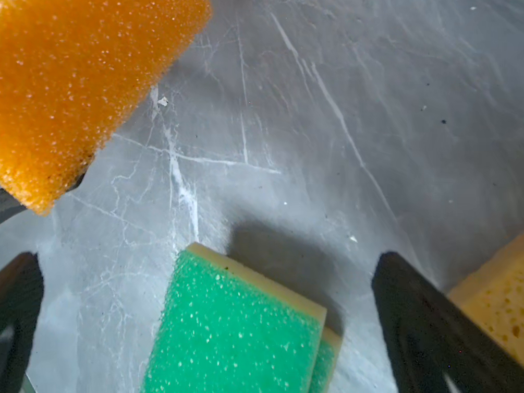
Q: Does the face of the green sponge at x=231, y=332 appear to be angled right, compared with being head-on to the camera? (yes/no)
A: No.
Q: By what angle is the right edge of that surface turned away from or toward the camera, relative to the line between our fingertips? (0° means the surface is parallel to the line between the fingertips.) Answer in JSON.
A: {"direction": "toward", "degrees": 24}
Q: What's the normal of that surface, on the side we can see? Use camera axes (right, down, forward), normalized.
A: x=-0.28, y=0.03, z=-0.96
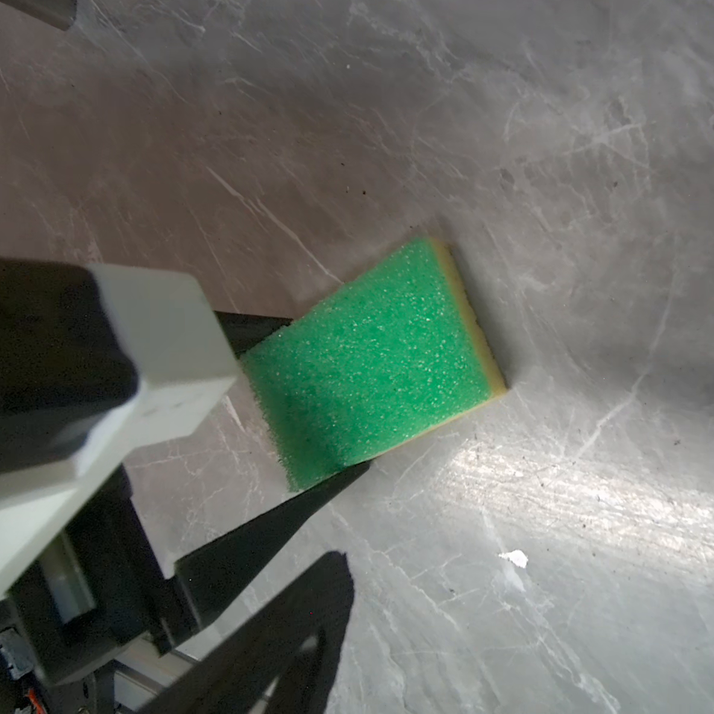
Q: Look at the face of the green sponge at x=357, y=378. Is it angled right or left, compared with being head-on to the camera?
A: Left.
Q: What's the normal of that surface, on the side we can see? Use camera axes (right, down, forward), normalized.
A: x=-0.67, y=0.13, z=-0.73
